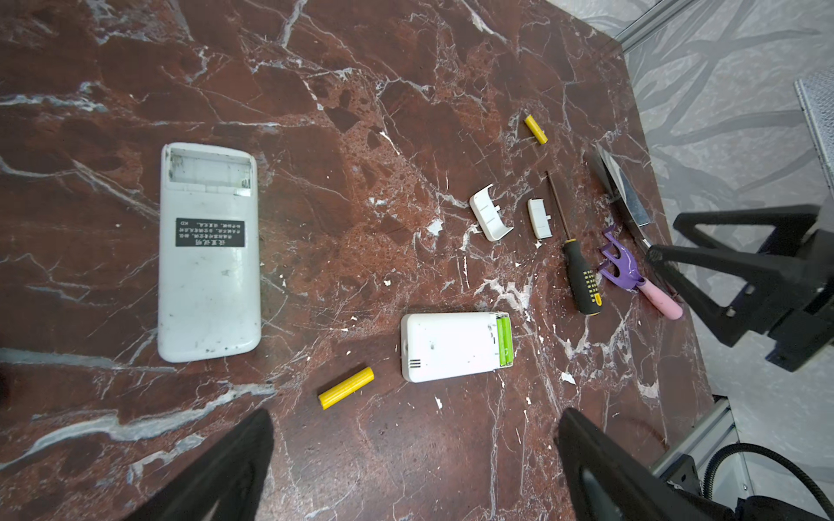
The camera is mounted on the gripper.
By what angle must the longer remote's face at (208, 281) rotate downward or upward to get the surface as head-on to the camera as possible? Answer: Turn it down by 7 degrees.
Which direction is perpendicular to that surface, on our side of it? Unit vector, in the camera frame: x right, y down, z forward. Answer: (0.51, -0.18, -0.84)
